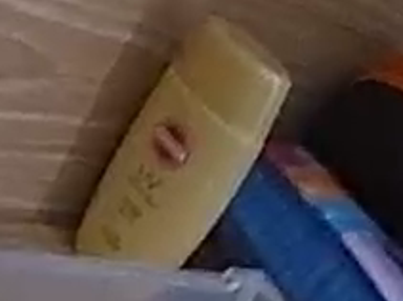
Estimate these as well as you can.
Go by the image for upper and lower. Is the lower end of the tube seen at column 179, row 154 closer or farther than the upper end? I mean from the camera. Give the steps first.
Ends: lower column 113, row 276; upper column 241, row 30
Axis, upper to lower (right, down, forward): (-0.47, 0.84, 0.27)
Result: farther
